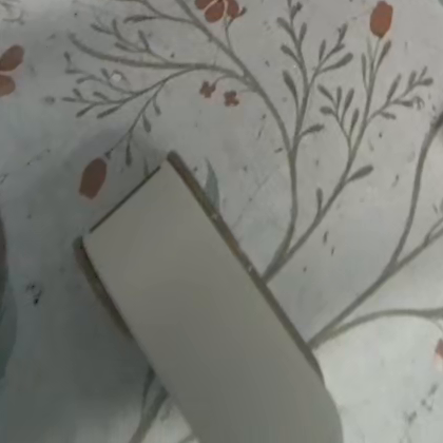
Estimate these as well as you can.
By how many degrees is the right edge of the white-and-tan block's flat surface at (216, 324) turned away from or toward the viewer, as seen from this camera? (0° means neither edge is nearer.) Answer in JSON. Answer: {"direction": "toward", "degrees": 1}
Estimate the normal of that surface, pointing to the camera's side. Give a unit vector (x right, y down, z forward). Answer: [-0.02, -0.15, -0.99]
